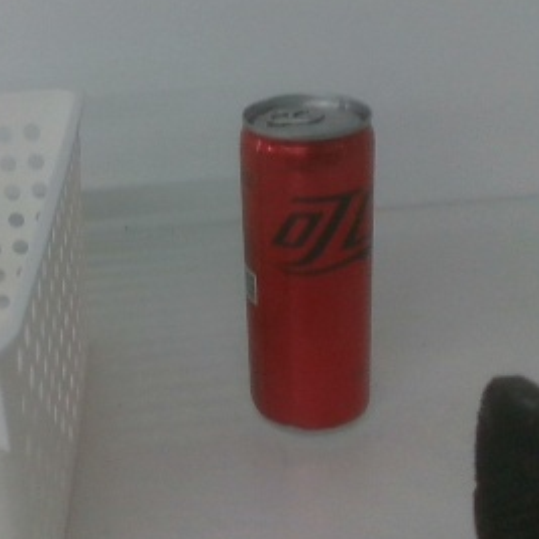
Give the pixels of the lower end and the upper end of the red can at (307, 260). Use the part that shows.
(311, 429) and (302, 95)
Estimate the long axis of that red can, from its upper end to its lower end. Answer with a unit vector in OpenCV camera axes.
(0.04, 0.88, 0.47)
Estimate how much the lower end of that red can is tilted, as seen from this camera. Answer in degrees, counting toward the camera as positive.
-28
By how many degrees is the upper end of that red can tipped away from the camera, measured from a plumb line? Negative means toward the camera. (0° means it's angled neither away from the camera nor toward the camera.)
0
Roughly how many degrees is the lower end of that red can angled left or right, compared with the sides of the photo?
right by 2 degrees
